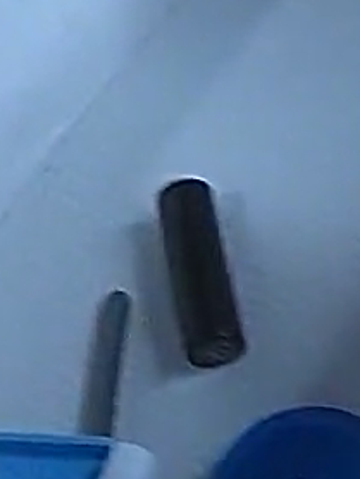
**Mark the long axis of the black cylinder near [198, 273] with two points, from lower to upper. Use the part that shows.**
[217, 366] and [181, 179]

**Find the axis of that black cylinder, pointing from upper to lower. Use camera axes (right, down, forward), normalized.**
[0.16, 0.84, -0.52]

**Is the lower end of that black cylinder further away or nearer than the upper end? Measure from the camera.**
Nearer

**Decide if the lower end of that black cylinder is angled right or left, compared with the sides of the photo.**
Right

